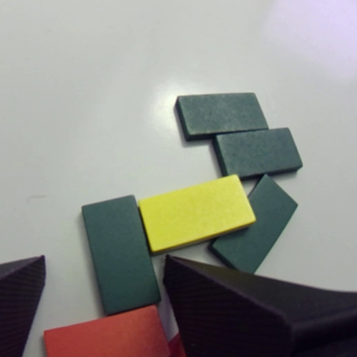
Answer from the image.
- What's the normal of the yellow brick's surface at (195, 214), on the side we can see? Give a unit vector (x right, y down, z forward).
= (0.11, -0.36, -0.93)
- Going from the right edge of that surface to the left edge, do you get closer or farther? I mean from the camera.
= closer
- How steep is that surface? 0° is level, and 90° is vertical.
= 6°
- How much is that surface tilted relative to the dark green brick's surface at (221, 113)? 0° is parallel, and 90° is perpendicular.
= 7°
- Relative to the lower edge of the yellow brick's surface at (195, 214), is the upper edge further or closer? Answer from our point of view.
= further
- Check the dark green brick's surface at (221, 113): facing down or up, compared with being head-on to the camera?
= up
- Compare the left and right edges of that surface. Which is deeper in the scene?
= right
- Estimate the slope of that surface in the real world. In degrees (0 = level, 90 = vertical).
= 0°
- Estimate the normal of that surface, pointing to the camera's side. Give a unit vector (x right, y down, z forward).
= (0.23, -0.35, -0.91)
